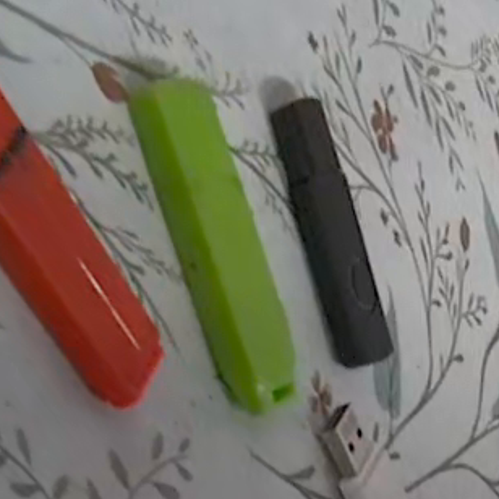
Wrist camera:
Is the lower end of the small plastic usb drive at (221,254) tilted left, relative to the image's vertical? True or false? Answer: false
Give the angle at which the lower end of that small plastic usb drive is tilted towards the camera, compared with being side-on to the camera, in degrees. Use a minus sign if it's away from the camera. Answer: 0
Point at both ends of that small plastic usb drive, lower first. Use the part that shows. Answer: (273,408) and (162,79)
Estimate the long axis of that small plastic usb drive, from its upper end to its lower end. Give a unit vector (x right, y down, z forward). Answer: [0.31, 0.95, -0.01]
